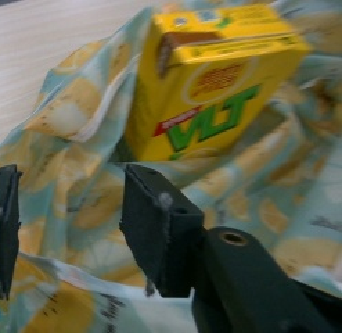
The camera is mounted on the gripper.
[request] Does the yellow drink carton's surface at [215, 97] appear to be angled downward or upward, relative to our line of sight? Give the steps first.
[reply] Normal (right, down, forward): x=0.37, y=0.81, z=-0.45
Result: down
